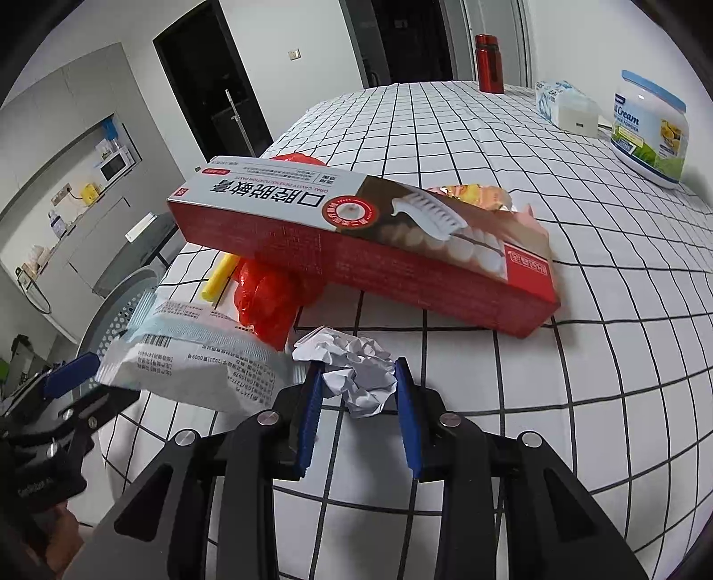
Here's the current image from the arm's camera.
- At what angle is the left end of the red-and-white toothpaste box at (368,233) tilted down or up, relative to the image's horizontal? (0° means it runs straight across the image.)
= up by 15°
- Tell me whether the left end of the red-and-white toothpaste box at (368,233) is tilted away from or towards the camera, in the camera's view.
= away from the camera
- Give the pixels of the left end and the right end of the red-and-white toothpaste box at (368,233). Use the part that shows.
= (168,195) and (561,299)
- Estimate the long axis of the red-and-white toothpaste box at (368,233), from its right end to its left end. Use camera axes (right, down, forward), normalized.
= (-0.95, -0.28, 0.11)
